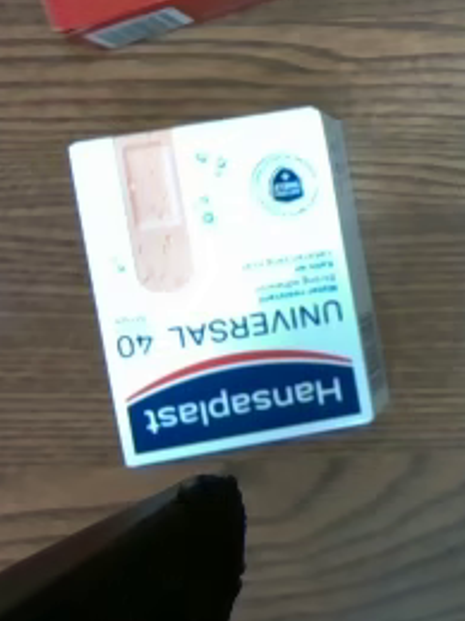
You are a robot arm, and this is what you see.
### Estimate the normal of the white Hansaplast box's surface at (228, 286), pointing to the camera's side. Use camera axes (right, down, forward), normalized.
x=-0.33, y=0.08, z=-0.94

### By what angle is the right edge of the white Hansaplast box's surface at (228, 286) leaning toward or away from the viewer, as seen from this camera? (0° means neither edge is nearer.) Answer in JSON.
{"direction": "toward", "degrees": 20}

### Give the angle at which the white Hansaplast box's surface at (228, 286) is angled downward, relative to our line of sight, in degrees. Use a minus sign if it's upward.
3

